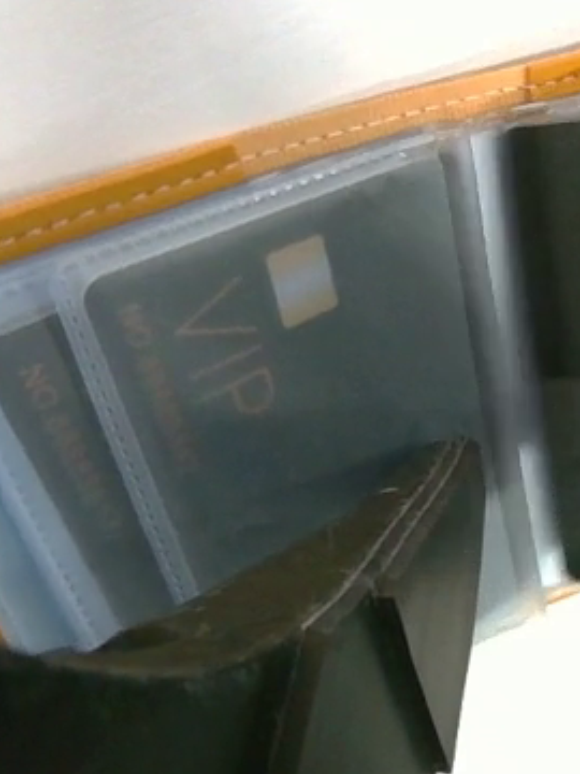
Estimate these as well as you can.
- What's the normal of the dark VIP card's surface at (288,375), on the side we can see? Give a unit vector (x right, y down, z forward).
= [0.37, 0.36, -0.86]
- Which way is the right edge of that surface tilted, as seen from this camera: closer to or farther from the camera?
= farther from the camera
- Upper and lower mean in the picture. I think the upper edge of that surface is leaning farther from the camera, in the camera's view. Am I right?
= no
